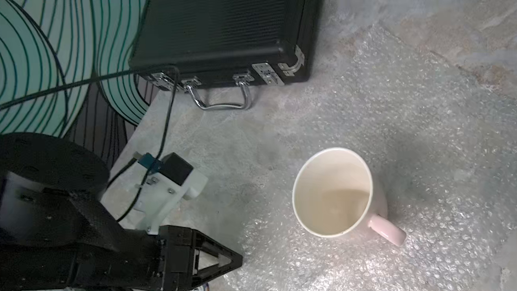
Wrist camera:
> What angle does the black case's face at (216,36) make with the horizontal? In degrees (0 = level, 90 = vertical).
1 degree
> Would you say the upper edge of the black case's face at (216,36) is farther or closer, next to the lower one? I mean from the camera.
farther
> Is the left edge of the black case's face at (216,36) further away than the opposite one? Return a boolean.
true
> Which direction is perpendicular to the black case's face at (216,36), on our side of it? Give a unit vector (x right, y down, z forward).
(-0.59, -0.43, -0.68)
